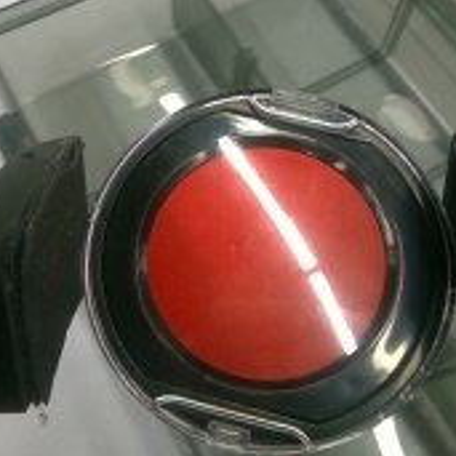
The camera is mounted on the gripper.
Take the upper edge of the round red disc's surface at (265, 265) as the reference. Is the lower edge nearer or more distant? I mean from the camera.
Nearer.

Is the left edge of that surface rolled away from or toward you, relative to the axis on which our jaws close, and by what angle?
Away by 2 degrees.

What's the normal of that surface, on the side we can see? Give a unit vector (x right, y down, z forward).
[-0.02, -0.24, -0.97]

